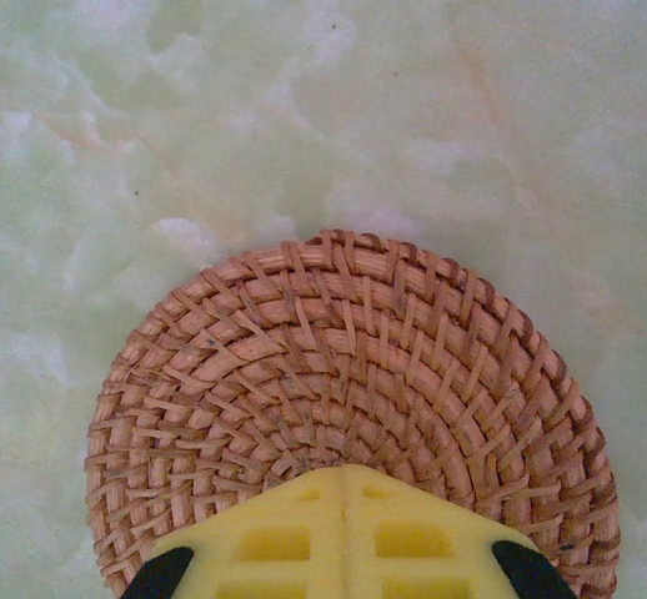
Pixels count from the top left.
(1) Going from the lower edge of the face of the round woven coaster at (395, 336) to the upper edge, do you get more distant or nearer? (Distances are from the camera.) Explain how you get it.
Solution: Normal (right, down, forward): [-0.21, 0.08, -0.98]
Result: Nearer
